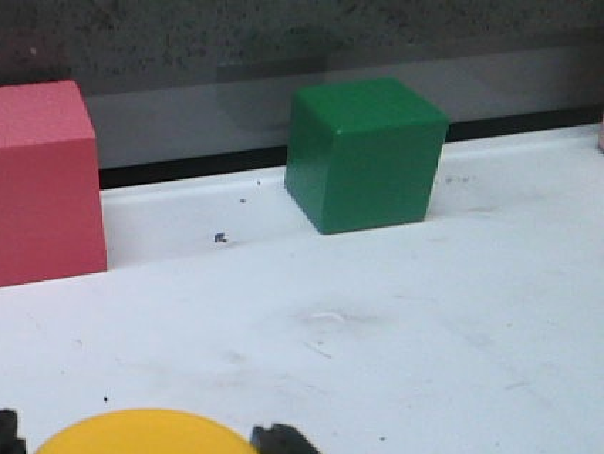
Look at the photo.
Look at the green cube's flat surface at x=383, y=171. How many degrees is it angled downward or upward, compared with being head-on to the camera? 29 deg down
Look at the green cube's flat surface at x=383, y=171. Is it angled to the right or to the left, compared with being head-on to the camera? right
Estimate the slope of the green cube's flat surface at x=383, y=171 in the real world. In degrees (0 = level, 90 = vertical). 90 deg
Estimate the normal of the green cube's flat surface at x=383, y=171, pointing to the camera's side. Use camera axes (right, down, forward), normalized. x=0.33, y=0.50, z=-0.80
